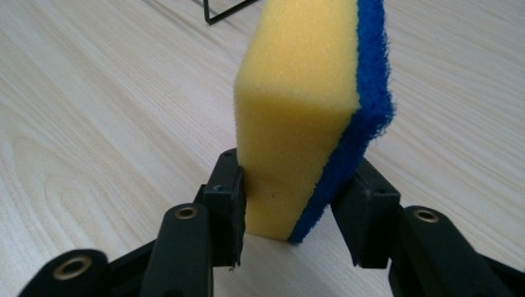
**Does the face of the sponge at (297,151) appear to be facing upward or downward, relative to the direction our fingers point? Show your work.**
Normal (right, down, forward): [-0.20, 0.76, -0.62]
Fingers: [-0.01, -0.31, 0.95]
Result: downward

